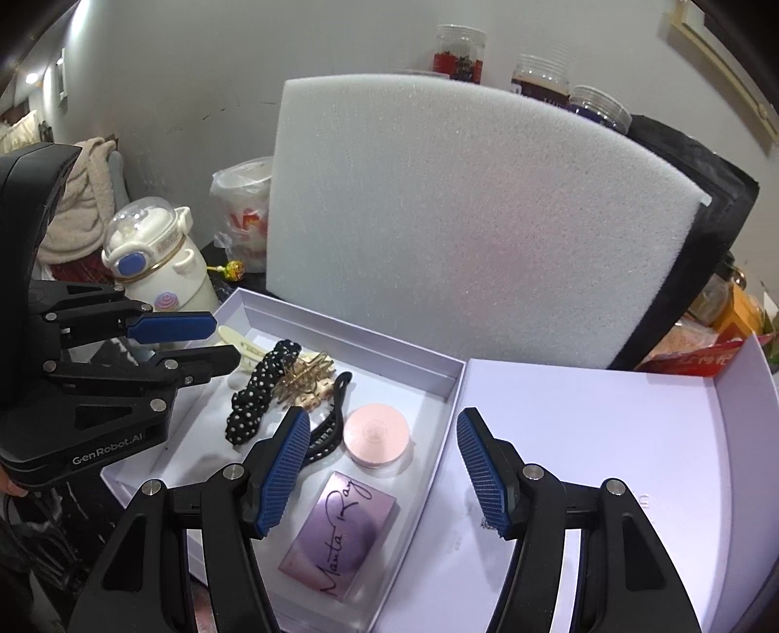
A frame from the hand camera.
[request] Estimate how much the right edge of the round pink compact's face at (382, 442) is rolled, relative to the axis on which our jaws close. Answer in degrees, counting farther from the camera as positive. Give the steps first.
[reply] Normal (right, down, forward): x=0.06, y=-0.67, z=-0.74
Line between the fingertips: x=1.00, y=0.00, z=0.02
Result: 2
